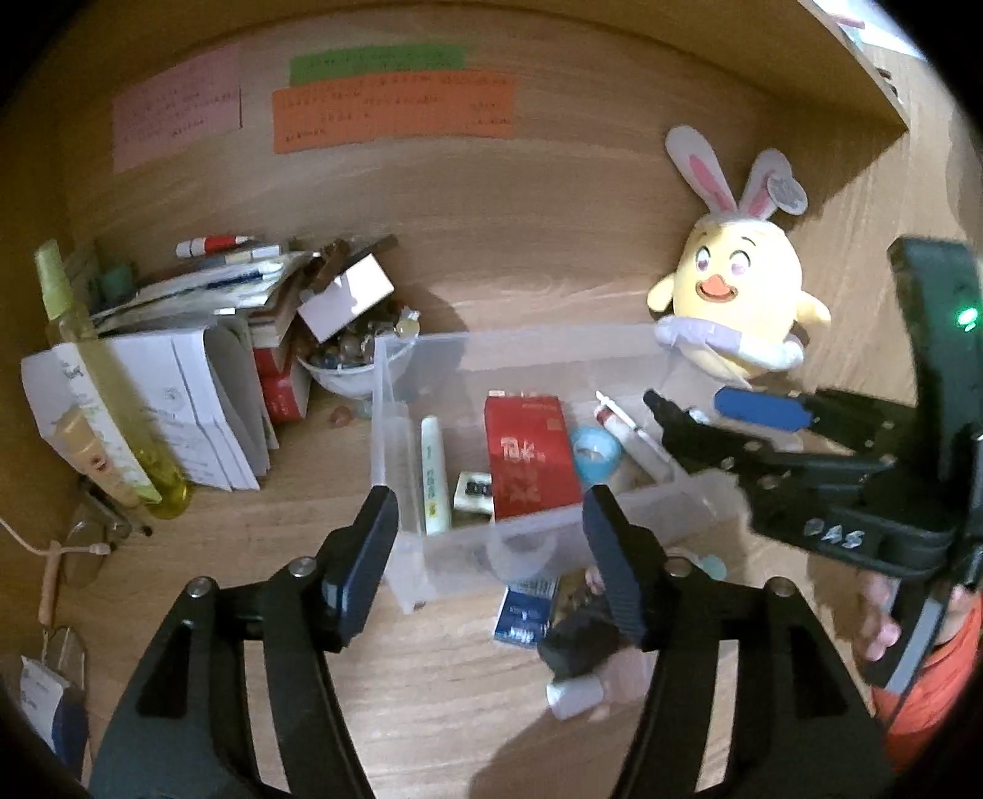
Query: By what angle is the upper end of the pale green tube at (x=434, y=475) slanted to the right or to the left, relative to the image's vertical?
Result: 4° to the left
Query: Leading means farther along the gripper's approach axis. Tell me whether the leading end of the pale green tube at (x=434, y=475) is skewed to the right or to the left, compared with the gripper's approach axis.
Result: to the left
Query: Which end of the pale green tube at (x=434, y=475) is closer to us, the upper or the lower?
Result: the lower end
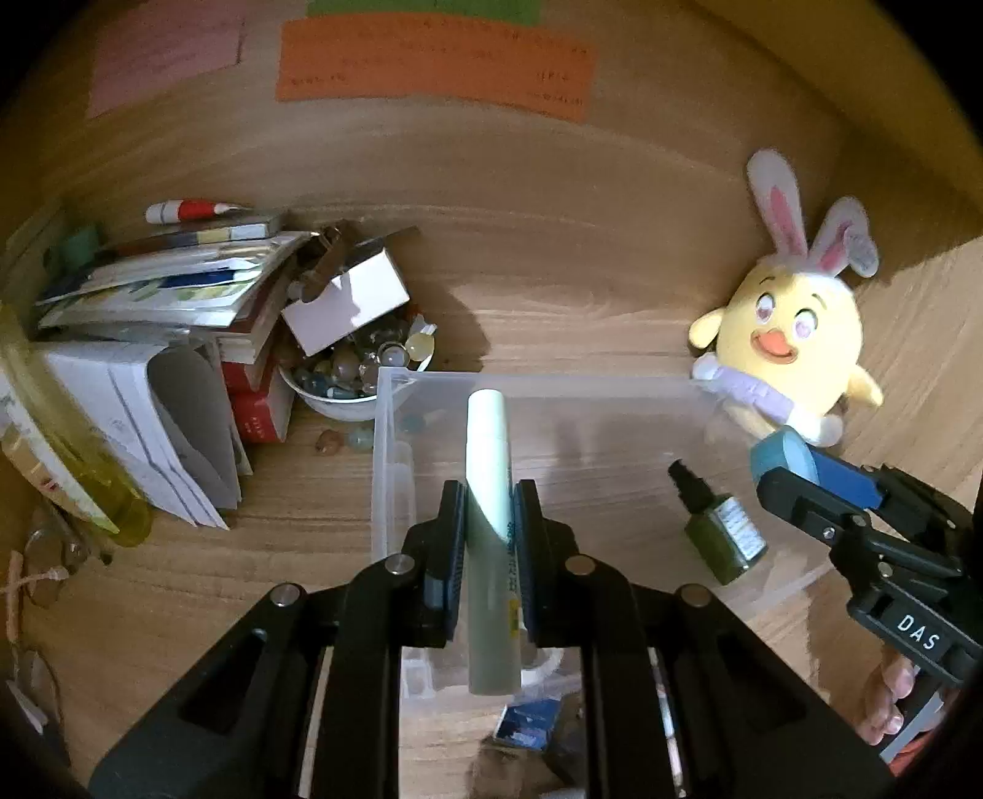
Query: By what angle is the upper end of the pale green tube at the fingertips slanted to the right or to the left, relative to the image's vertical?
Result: 2° to the left
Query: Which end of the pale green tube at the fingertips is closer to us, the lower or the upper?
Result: the lower end
